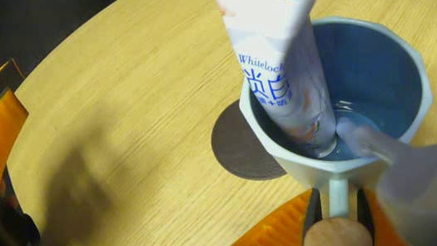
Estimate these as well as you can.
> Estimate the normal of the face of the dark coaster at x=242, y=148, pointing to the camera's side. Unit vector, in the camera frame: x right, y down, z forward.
(-0.40, -0.46, -0.79)
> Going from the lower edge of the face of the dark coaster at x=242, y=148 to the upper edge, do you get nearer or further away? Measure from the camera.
Further away.
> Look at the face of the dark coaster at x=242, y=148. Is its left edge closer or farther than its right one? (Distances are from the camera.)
Farther.
